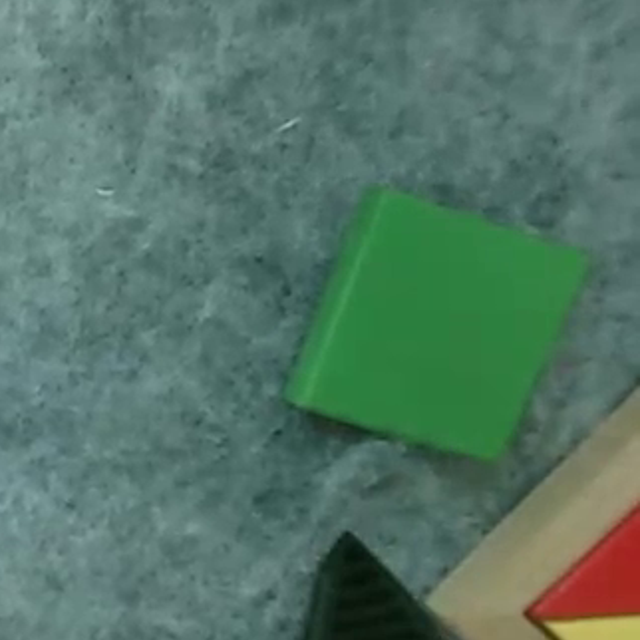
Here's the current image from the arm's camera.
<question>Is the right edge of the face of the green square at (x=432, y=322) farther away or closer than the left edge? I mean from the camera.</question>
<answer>Farther away.</answer>
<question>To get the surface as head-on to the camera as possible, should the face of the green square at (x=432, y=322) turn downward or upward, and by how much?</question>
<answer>Turn it 8 deg up.</answer>
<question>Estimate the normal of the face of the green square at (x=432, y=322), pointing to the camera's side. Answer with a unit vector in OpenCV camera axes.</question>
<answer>[0.29, 0.12, -0.95]</answer>
